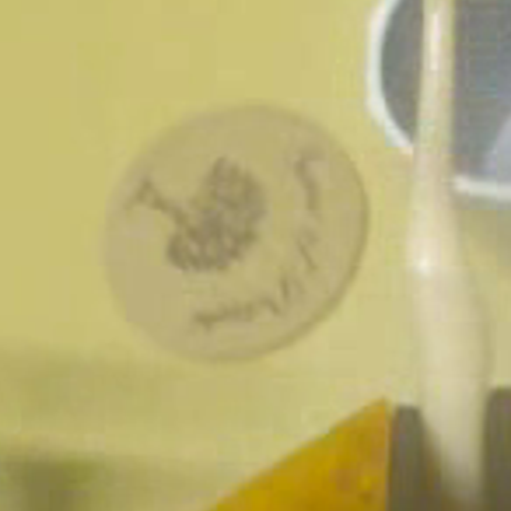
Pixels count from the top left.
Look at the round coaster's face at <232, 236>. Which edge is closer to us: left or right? right
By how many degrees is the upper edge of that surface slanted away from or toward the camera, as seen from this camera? away by 18 deg
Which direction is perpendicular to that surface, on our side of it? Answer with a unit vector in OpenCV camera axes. x=-0.42, y=-0.26, z=-0.87
